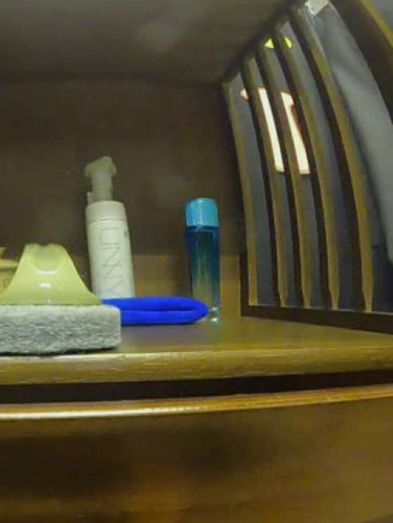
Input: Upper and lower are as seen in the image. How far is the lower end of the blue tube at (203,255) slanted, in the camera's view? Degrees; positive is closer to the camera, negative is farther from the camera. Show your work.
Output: Ends: lower (205,312); upper (199,198)
Axis, upper to lower (right, down, forward): x=0.03, y=1.00, z=0.02
Result: 0
